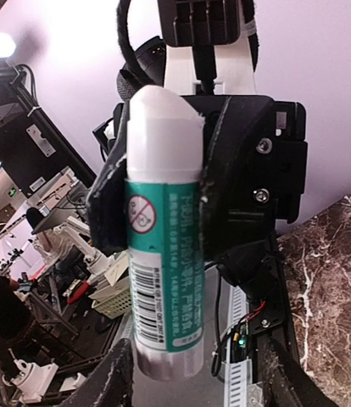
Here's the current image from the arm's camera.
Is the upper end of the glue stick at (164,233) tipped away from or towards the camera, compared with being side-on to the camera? towards
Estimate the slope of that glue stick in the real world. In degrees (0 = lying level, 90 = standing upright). 51°
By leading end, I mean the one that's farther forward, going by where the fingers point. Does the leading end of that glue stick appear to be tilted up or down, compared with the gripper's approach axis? up
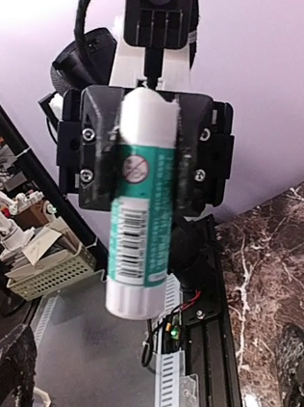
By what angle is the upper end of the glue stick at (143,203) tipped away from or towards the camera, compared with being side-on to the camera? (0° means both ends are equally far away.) 11° towards
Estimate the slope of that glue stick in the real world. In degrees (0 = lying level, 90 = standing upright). 51°
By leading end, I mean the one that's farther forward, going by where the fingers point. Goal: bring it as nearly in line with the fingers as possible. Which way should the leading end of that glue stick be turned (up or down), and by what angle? turn it 69° down
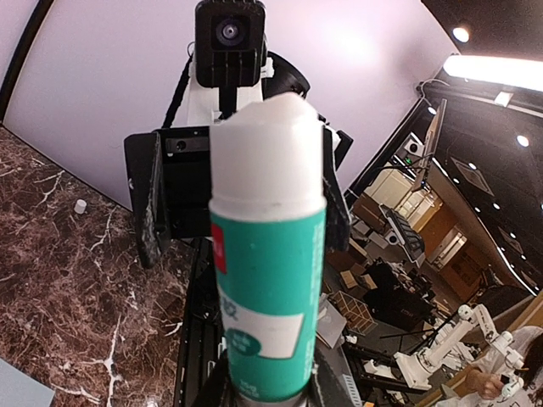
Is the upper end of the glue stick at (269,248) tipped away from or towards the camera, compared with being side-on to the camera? towards
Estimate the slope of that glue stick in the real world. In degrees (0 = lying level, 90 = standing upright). 52°
